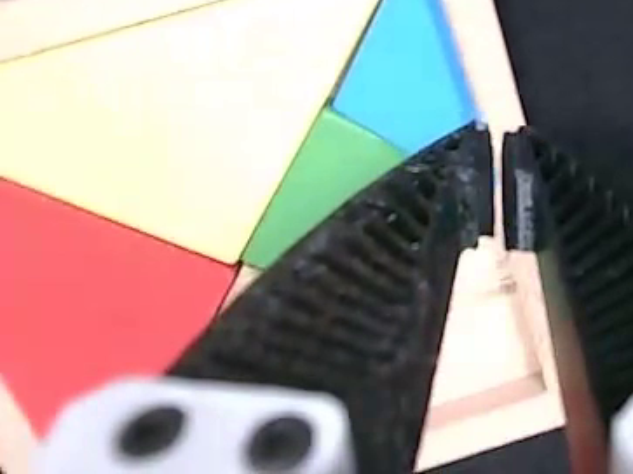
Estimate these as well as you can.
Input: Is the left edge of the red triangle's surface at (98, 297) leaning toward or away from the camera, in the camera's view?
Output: Away.
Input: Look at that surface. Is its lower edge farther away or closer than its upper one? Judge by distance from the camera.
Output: Farther away.
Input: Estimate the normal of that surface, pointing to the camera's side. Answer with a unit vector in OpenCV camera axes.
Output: [-0.08, 0.49, -0.87]
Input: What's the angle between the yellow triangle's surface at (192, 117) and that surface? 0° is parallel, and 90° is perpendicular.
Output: 2 degrees.
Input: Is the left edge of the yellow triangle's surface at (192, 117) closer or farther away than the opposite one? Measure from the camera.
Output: Farther away.
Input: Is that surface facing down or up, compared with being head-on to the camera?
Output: Down.
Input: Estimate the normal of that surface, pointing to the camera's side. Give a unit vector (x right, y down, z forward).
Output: [-0.07, 0.47, -0.88]
